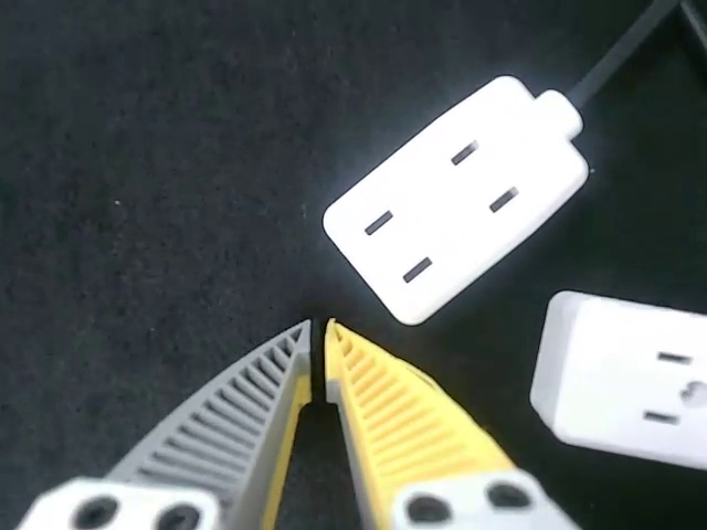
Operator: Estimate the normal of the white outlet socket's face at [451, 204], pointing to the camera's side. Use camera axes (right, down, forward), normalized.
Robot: x=-0.03, y=-0.04, z=-1.00
